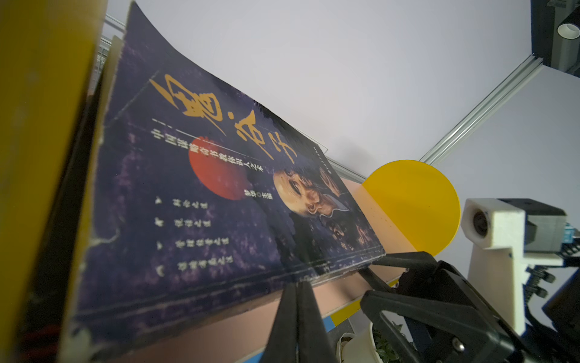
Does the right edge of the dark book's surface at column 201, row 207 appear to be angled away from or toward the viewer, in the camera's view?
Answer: Away from the viewer.
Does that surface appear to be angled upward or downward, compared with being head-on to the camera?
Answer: Upward.
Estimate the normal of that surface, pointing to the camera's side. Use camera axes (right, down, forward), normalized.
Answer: x=0.66, y=-0.57, z=-0.48
